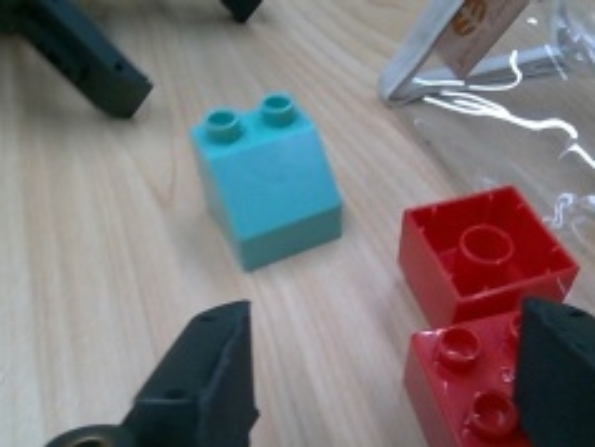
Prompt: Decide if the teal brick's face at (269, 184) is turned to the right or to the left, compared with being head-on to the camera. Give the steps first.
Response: Normal (right, down, forward): (0.23, -0.10, -0.97)
Result: right

